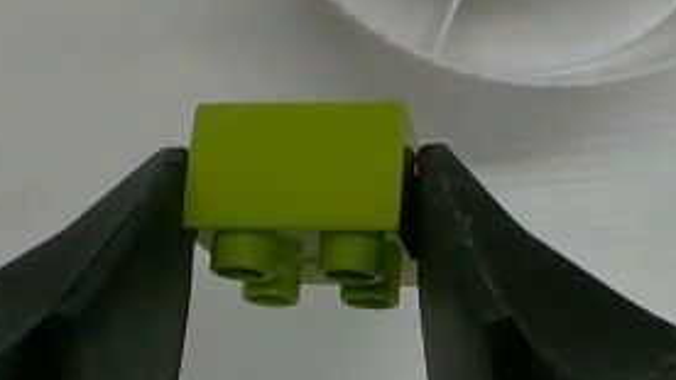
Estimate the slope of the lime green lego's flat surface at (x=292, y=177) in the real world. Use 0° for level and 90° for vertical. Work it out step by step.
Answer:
Normal (right, down, forward): (-0.10, -0.26, -0.96)
Up: (-0.04, 0.10, -0.99)
Result: 21°
